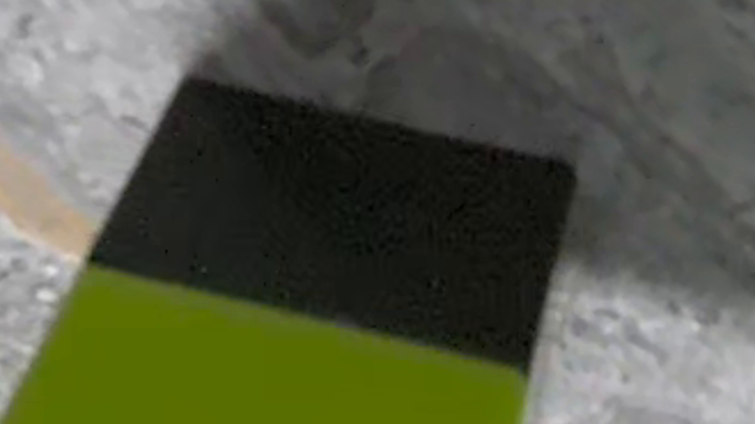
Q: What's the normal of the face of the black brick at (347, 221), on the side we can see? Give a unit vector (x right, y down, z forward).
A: [0.06, -0.71, -0.71]
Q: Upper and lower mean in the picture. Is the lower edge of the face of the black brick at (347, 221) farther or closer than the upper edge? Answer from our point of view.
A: Closer.
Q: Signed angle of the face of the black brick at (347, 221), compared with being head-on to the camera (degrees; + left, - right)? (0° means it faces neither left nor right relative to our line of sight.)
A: -4
